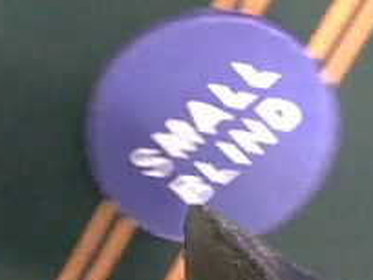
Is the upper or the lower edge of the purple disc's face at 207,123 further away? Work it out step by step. Normal (right, down, forward): x=0.16, y=0.34, z=-0.93
Result: the lower edge
